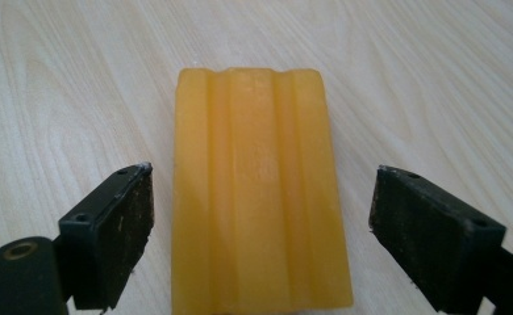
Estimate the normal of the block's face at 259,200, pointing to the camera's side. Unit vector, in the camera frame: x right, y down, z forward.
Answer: [0.14, -0.26, -0.96]
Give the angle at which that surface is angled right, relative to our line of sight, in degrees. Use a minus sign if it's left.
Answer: 9
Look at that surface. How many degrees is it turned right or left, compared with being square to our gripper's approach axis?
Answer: Right by 4 degrees.
